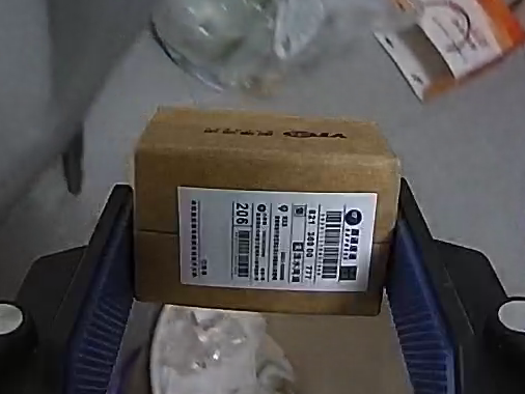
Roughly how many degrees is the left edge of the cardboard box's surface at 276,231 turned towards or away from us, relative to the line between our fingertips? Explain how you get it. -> Normal (right, down, forward): (0.00, 0.35, -0.94)
Line between the fingertips: (1.00, 0.00, 0.02)
Result: away by 1°
